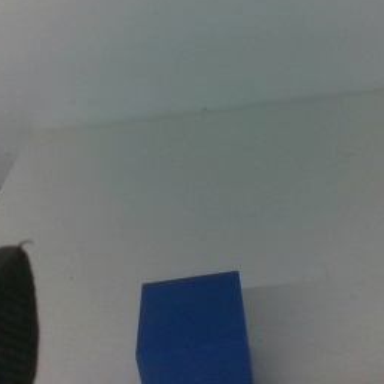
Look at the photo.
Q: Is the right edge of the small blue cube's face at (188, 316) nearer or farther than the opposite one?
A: Nearer
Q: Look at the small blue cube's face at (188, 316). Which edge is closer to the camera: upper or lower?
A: Lower
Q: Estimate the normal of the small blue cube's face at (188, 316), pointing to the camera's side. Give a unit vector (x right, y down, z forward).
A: x=-0.15, y=-0.82, z=-0.55
